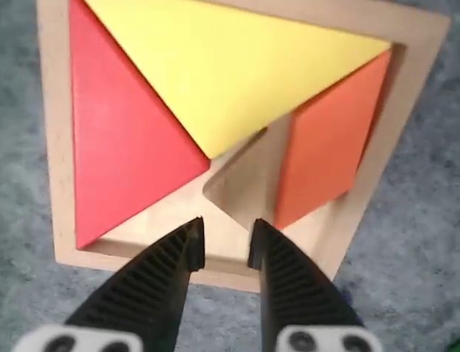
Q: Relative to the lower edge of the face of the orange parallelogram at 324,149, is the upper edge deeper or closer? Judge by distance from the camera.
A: Closer.
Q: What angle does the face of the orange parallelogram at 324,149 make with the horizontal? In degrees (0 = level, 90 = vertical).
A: 1 degree.
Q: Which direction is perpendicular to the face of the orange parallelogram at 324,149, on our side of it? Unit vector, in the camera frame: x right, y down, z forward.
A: x=-0.01, y=0.47, z=-0.88
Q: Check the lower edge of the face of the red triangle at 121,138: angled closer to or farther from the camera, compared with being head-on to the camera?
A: Farther.
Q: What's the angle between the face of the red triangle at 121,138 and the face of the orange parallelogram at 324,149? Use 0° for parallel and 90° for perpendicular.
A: 2 degrees.
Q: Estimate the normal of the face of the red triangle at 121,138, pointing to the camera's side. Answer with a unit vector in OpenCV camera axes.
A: x=-0.04, y=0.47, z=-0.88
